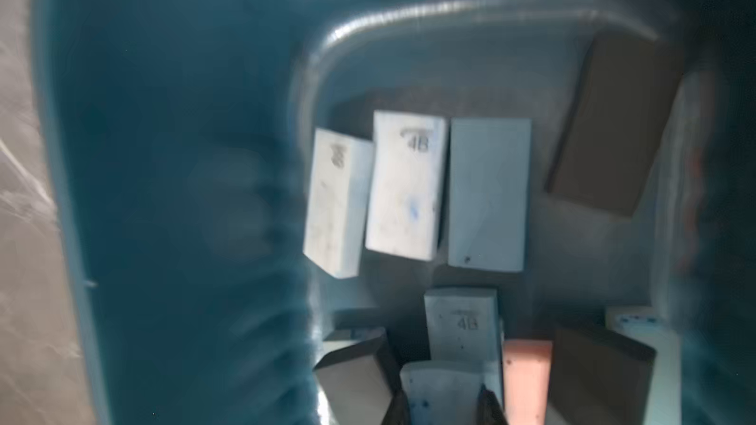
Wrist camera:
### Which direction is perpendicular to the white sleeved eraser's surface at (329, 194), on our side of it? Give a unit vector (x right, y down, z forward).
[-0.72, 0.10, -0.69]

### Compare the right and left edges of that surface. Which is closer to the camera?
the right edge

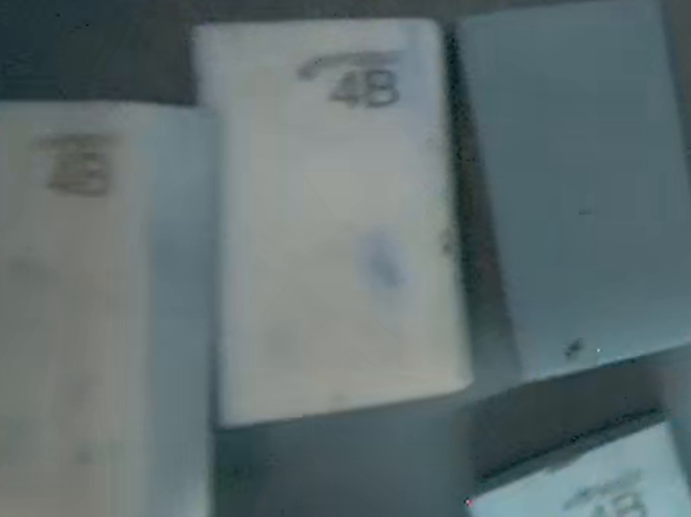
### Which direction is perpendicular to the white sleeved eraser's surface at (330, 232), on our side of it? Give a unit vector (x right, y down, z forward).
[-0.17, 0.06, -0.98]

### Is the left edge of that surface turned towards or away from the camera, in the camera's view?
away from the camera

